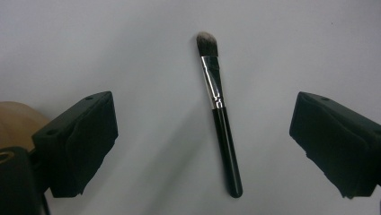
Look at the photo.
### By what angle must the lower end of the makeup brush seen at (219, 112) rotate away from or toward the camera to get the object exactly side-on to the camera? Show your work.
Ends: lower (236, 197); upper (203, 31)
Axis, upper to lower (right, down, forward): (0.18, 0.98, -0.09)
Result: Turn it 3° away from the camera.

